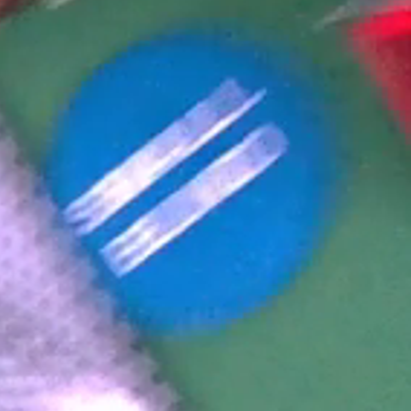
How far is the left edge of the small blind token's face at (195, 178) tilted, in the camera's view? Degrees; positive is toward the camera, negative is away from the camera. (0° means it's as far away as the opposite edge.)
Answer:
-10
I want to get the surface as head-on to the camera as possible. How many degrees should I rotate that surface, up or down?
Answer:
Turn it 7° down
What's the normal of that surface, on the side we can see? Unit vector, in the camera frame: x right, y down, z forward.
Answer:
[-0.17, -0.11, -0.98]
